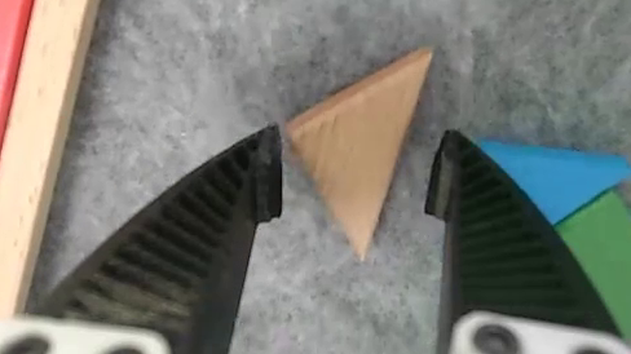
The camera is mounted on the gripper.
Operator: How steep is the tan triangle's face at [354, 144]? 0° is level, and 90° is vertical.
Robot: 4°
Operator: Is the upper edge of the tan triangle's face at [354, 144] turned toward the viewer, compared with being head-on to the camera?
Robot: Yes
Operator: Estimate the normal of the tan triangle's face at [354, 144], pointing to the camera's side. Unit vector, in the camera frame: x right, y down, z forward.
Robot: [0.06, 0.48, -0.87]
